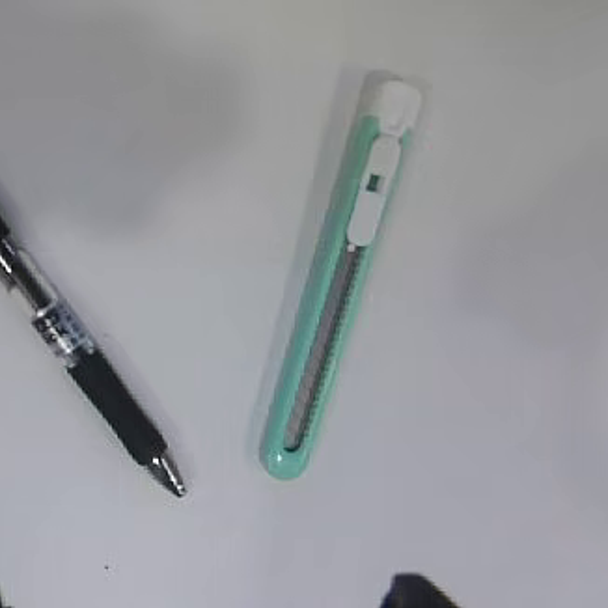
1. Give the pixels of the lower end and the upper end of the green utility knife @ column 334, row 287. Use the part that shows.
column 274, row 476 and column 400, row 80
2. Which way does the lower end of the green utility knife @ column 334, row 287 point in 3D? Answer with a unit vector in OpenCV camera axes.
(-0.29, 0.96, 0.01)
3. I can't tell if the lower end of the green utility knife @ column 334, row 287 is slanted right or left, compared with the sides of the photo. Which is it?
left
